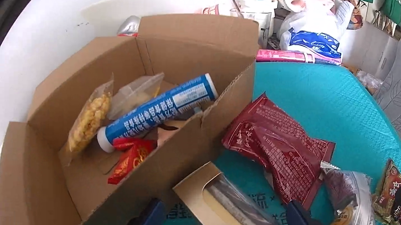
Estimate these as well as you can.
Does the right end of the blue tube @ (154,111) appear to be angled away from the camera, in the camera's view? No
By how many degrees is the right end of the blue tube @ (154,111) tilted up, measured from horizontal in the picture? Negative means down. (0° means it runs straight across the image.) 27
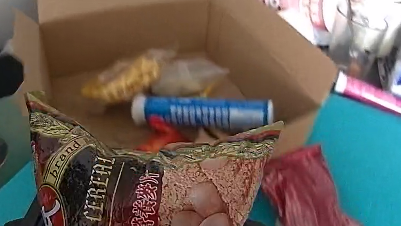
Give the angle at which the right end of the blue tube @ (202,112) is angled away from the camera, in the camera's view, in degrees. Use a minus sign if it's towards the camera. -16
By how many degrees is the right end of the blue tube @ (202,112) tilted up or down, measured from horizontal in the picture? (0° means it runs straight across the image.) Down by 5°
